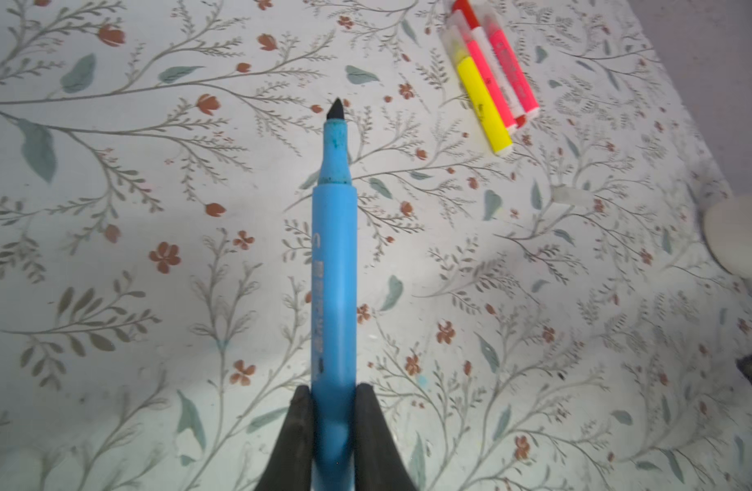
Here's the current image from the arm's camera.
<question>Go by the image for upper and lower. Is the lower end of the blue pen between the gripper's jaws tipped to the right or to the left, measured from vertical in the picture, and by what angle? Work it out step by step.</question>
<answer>Ends: lower 333,490; upper 335,99
Result: 0 degrees.</answer>
